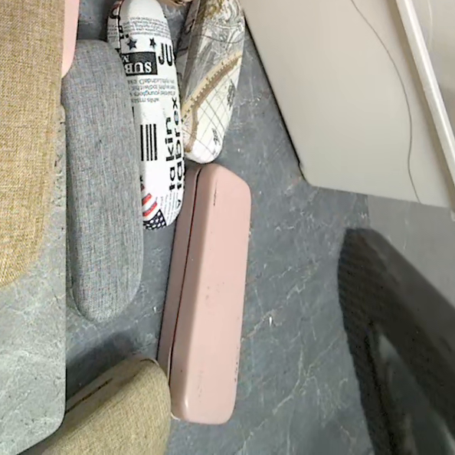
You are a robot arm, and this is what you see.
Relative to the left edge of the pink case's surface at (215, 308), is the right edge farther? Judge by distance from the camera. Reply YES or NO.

YES

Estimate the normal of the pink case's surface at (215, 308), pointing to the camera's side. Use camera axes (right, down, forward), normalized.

[0.84, 0.05, -0.54]

